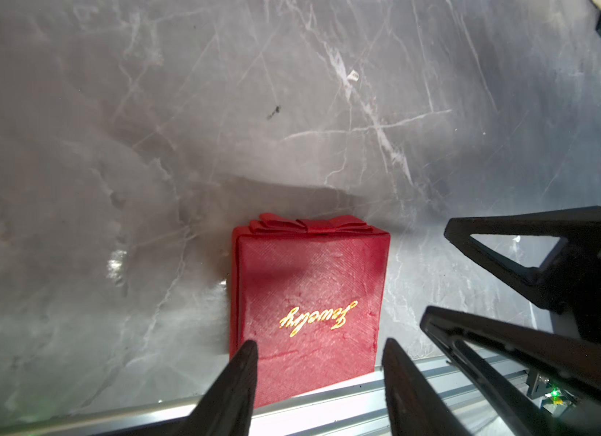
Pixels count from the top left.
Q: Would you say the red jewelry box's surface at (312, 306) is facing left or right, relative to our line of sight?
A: right
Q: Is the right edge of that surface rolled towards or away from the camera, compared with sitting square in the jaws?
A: away
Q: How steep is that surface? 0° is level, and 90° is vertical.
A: 0 degrees
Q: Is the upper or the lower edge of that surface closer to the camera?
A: upper
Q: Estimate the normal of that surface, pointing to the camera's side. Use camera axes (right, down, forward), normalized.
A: (0.33, 0.21, -0.92)
